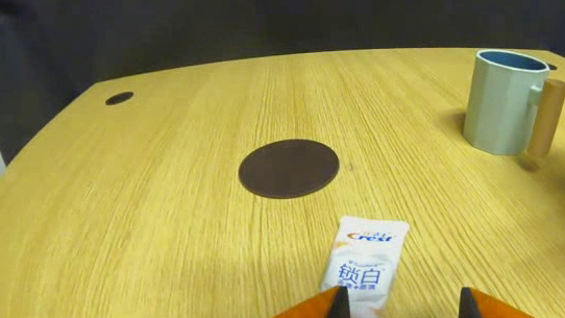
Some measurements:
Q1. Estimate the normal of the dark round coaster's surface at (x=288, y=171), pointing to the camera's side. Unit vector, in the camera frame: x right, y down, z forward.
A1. x=-0.11, y=-0.81, z=-0.57

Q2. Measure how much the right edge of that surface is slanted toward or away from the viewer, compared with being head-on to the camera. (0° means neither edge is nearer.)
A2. toward by 10 degrees

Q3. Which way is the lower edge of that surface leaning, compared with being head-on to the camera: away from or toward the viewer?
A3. toward

